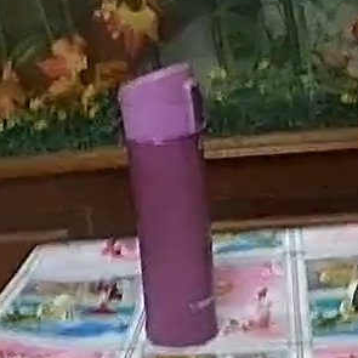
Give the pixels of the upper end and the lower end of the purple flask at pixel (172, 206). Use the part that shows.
(155, 66) and (180, 346)
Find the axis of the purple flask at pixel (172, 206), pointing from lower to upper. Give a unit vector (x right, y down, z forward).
(-0.08, -0.96, -0.25)
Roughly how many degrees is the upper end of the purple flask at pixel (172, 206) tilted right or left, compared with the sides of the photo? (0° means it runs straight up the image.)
5° left.
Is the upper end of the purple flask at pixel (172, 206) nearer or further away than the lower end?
Nearer.
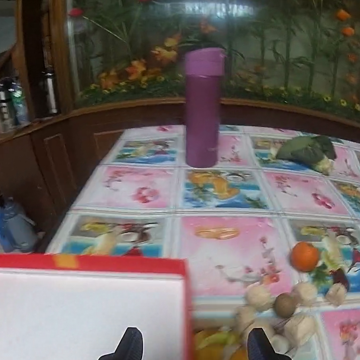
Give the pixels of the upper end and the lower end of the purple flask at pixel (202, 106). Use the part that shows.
(204, 46) and (200, 167)
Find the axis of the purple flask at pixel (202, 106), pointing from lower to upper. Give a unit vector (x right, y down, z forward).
(-0.02, -0.87, -0.49)
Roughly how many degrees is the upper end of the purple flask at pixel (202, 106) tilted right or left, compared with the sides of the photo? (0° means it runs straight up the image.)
2° right.
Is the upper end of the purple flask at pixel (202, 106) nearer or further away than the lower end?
Nearer.
